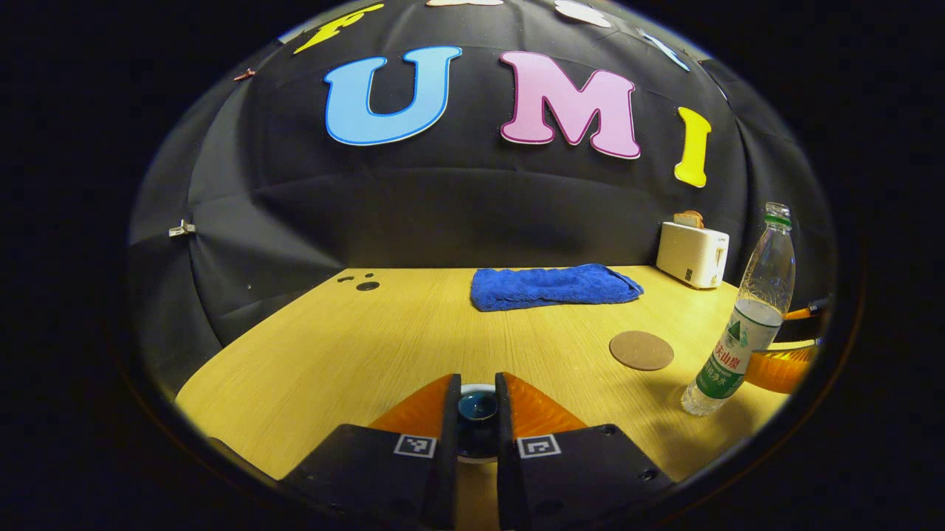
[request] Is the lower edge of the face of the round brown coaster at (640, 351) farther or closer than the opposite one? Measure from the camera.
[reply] closer
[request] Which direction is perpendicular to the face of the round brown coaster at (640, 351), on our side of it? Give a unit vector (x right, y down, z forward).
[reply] (-0.03, -0.96, -0.28)
